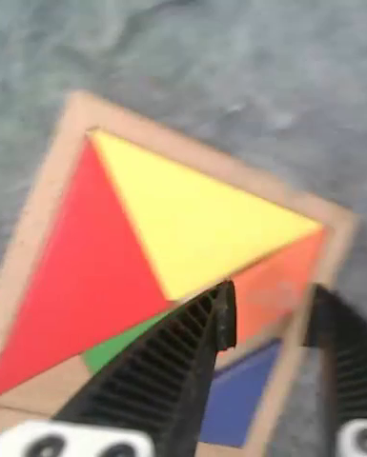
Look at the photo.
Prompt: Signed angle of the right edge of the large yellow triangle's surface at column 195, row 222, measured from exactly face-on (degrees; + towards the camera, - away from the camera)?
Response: -10

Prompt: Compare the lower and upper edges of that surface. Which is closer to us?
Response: upper

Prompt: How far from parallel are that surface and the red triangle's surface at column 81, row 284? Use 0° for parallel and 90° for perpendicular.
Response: 2°

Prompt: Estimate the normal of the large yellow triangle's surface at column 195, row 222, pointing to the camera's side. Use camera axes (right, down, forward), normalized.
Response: (0.14, 0.15, -0.98)

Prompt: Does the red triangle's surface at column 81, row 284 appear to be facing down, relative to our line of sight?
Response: yep

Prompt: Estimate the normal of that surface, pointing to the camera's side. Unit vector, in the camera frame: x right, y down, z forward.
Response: (0.10, 0.15, -0.98)

